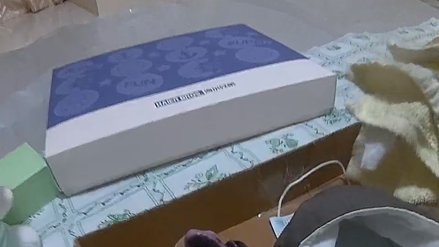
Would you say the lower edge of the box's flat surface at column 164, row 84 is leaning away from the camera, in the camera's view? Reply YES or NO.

NO

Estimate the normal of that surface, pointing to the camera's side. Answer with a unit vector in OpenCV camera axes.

[-0.07, -0.83, -0.55]

